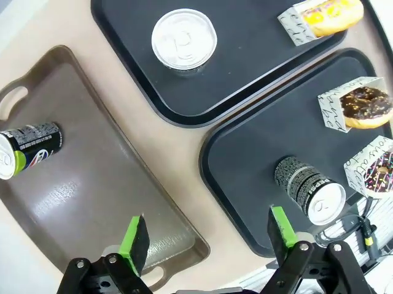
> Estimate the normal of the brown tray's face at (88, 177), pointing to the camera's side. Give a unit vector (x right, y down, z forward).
[0.05, 0.24, -0.97]
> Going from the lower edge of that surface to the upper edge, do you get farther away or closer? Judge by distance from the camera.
closer
